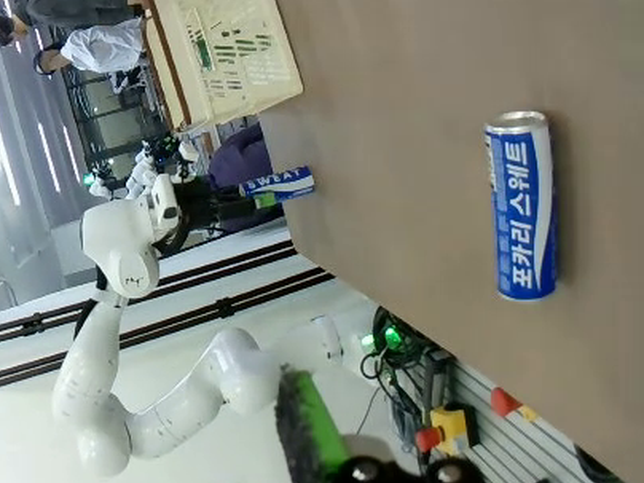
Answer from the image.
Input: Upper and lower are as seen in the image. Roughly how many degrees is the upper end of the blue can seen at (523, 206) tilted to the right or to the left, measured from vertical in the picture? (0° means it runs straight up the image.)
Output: 4° to the left
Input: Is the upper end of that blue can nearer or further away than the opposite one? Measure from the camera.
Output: nearer
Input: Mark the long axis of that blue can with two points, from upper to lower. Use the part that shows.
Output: (512, 112) and (527, 300)
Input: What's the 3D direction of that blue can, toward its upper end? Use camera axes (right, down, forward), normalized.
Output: x=-0.19, y=-0.92, z=-0.35
